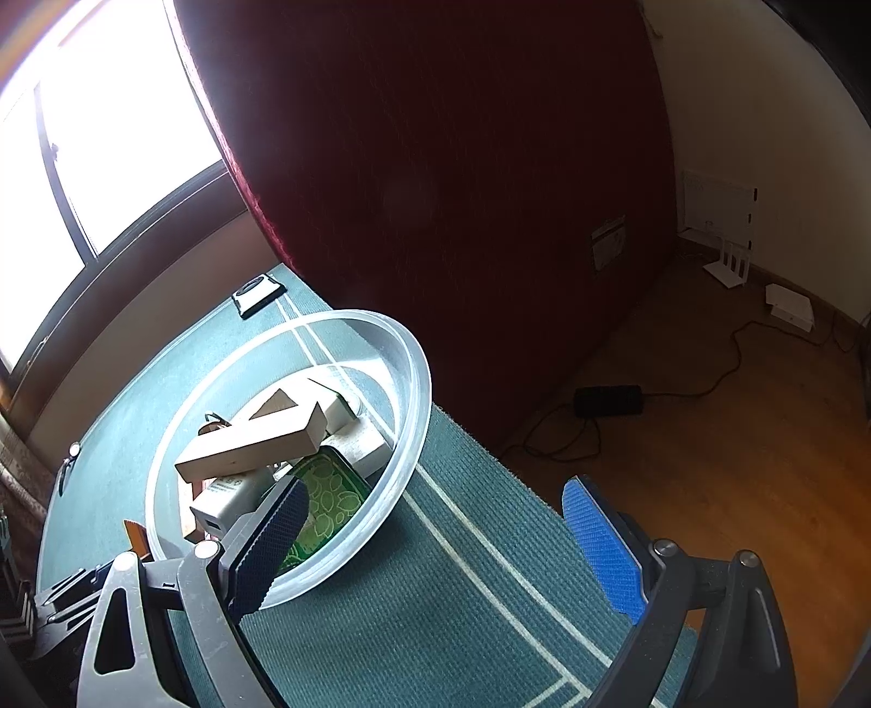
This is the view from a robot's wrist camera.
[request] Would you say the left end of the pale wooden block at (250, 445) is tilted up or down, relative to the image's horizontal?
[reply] down
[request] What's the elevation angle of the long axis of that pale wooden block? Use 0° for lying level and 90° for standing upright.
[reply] 3°
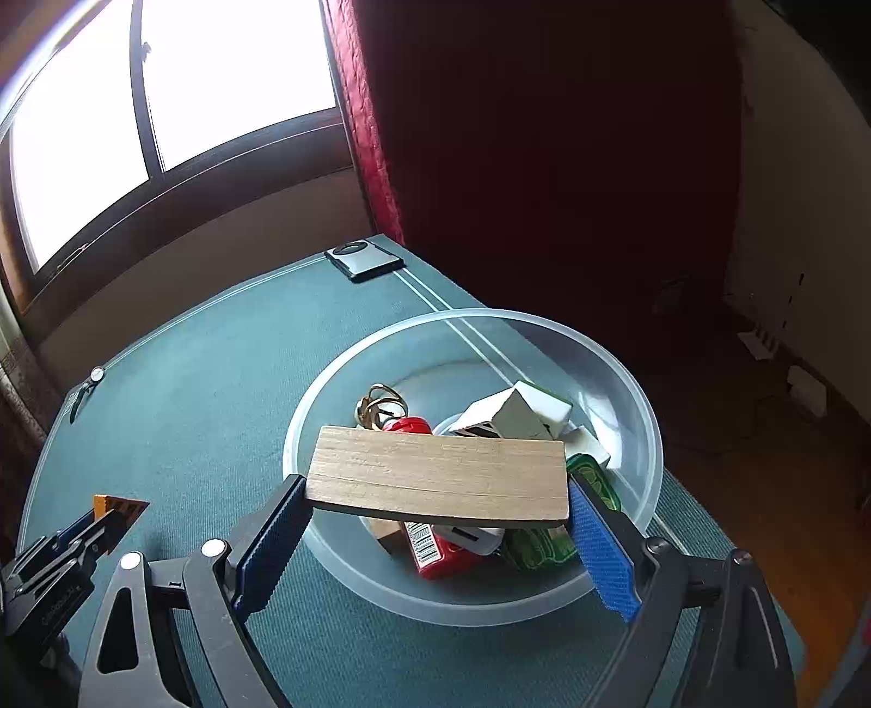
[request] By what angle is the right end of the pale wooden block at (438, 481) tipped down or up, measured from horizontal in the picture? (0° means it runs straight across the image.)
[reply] 5° down
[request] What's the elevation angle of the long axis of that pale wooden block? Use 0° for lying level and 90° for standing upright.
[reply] 6°
